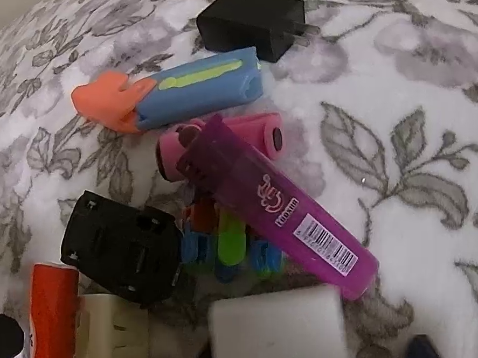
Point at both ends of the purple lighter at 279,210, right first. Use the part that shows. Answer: 369,285 and 188,137
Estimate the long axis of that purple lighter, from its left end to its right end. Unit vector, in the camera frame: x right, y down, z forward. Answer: [0.76, 0.62, 0.19]
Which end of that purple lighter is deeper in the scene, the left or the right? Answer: The right end
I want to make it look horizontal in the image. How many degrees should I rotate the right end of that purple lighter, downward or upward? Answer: Turn it upward by 39 degrees
